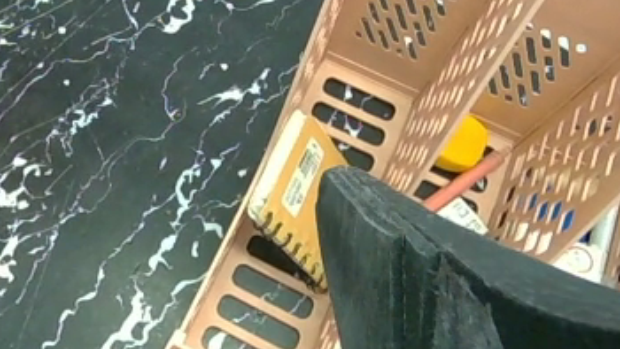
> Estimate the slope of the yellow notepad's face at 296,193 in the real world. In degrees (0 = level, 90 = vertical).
49 deg
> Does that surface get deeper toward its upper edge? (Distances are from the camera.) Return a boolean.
False
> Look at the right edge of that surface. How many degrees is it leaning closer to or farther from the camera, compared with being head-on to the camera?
53 deg farther from the camera
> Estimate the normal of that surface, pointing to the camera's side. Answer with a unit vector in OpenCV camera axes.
[0.80, 0.09, -0.59]
